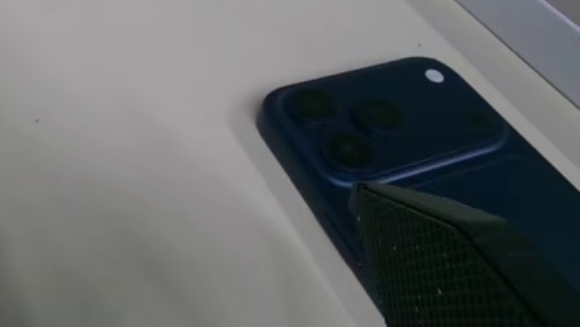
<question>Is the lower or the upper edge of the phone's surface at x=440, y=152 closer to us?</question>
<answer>Lower.</answer>
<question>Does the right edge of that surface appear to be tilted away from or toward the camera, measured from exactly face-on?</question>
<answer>Away.</answer>
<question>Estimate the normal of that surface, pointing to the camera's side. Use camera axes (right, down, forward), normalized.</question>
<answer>[0.37, -0.53, -0.76]</answer>
